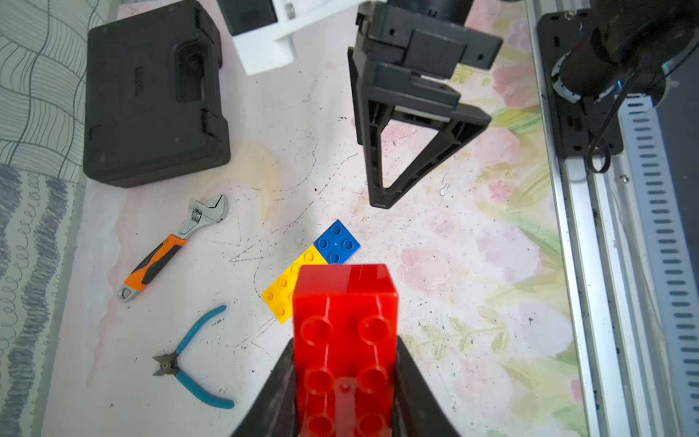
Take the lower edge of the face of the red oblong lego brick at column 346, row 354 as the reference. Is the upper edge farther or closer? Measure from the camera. Closer.
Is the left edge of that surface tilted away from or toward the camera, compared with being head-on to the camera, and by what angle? Away by 3°.
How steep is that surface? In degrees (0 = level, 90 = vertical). 18°.
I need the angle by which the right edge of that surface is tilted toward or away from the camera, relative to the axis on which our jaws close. Toward by 3°.
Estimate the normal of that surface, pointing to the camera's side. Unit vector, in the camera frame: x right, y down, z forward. x=-0.03, y=0.15, z=-0.99
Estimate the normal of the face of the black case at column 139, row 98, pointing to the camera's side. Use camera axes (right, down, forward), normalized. x=-0.09, y=-0.15, z=-0.98
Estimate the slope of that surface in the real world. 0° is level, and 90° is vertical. 1°.
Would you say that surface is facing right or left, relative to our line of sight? Left.
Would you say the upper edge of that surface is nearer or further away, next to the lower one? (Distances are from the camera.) Further away.
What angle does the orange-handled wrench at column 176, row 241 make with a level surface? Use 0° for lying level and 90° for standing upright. 1°.
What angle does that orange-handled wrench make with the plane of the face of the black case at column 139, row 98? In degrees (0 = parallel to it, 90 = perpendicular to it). 1°.
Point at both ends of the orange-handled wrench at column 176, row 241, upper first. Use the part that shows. column 222, row 194 and column 118, row 299
